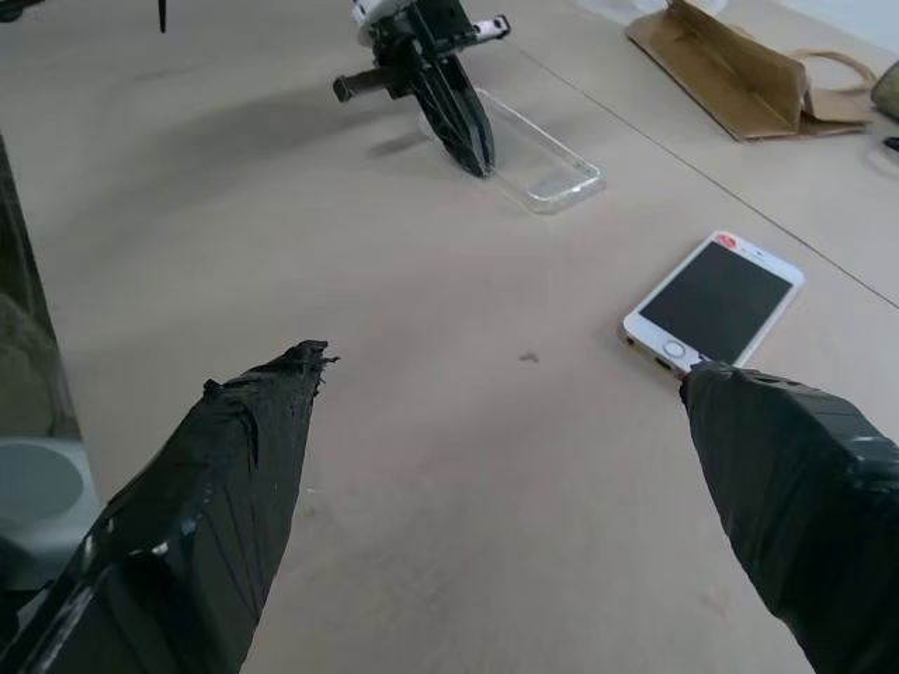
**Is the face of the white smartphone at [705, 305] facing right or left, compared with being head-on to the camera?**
right

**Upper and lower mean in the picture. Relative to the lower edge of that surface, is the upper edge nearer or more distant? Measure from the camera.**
more distant

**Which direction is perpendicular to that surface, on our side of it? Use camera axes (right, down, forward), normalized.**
[0.08, -0.62, -0.78]

